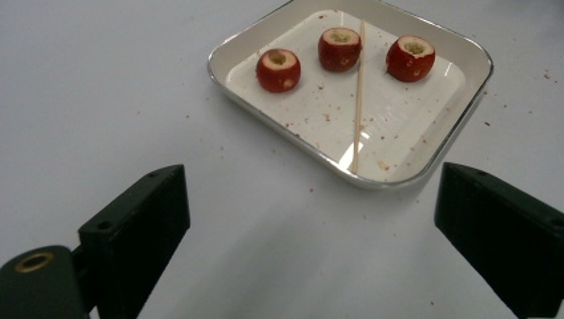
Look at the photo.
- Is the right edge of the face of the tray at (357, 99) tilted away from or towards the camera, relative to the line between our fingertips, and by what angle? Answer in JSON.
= {"direction": "away", "degrees": 1}
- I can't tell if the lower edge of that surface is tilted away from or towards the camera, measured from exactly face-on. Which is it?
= towards
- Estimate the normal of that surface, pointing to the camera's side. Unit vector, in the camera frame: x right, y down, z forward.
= (0.02, -0.54, -0.84)
